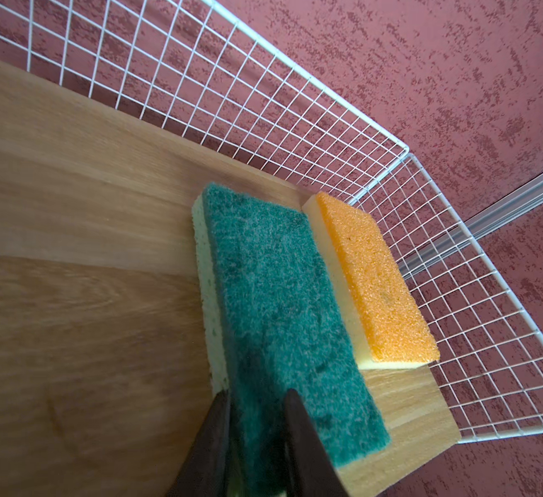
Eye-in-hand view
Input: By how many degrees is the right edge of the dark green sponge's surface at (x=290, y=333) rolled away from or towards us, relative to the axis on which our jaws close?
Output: away by 30 degrees
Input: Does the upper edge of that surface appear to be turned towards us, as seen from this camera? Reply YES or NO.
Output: NO
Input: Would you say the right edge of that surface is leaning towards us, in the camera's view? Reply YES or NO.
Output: NO
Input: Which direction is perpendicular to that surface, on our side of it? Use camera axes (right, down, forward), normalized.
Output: (0.54, -0.55, -0.64)
